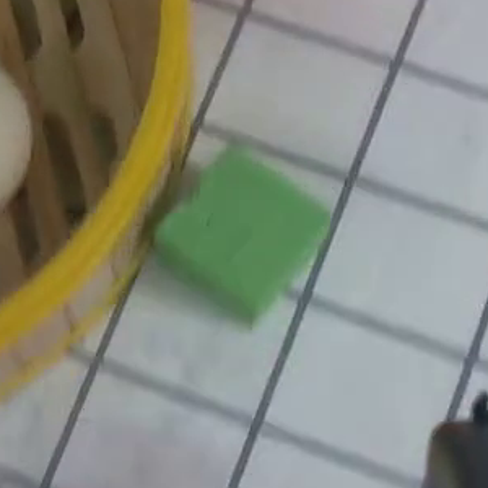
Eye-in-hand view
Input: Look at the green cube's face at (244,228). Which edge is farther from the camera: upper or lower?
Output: upper
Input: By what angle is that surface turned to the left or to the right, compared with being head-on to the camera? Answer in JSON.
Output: {"direction": "right", "degrees": 5}
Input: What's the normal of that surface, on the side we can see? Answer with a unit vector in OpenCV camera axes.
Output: (0.08, -0.25, -0.96)
